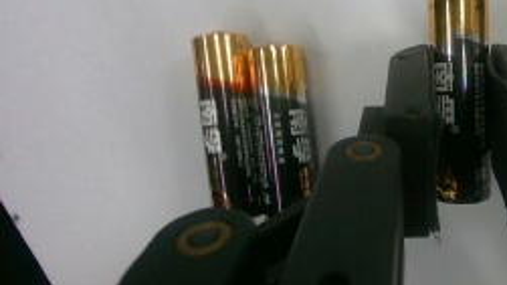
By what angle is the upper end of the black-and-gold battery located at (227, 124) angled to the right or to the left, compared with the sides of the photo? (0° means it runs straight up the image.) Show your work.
Ends: upper (219, 33); lower (237, 216)
Result: To the left by 6°

